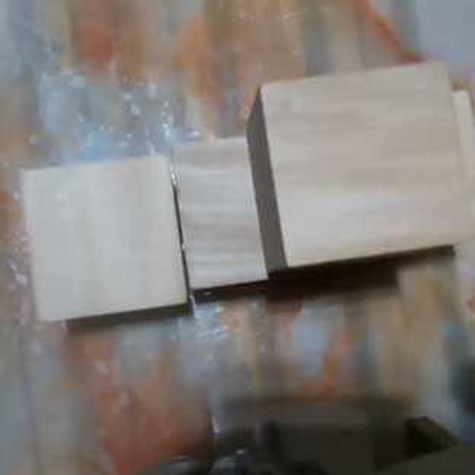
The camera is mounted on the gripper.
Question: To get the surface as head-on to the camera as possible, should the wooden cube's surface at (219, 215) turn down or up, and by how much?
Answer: turn it down by 7 degrees

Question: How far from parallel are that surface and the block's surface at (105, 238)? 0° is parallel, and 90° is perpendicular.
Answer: 1 degree

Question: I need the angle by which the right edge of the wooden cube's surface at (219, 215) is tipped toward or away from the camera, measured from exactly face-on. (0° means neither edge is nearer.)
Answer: away by 2 degrees

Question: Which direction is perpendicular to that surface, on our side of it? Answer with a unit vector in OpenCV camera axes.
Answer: x=0.06, y=-0.09, z=-0.99

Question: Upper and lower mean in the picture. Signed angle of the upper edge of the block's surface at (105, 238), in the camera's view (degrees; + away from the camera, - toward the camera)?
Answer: 5

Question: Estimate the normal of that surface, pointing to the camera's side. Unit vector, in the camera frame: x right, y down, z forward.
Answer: x=0.05, y=-0.09, z=-0.99

